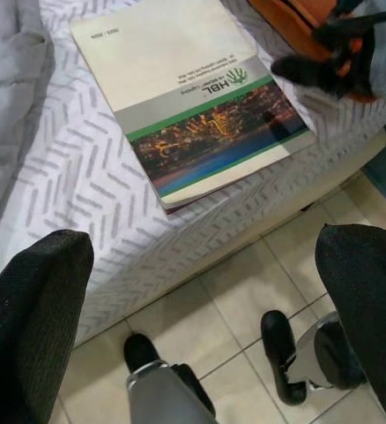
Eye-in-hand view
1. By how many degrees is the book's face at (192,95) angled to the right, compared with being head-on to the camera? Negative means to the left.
6
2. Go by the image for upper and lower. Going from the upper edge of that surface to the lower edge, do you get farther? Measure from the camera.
no
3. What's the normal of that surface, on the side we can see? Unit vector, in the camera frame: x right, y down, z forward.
x=0.09, y=-0.30, z=-0.95
